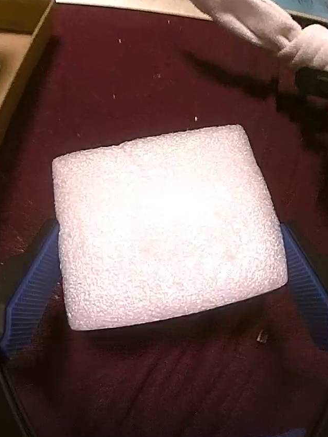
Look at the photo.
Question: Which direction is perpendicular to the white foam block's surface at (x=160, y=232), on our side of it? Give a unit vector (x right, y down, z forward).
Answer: [0.00, -0.29, -0.96]

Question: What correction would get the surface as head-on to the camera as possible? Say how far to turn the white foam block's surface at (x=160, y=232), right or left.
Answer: turn it right by 1°

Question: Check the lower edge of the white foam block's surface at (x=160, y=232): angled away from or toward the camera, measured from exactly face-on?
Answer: toward the camera

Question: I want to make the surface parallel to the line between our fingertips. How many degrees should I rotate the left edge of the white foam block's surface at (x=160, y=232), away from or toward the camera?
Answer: 0°

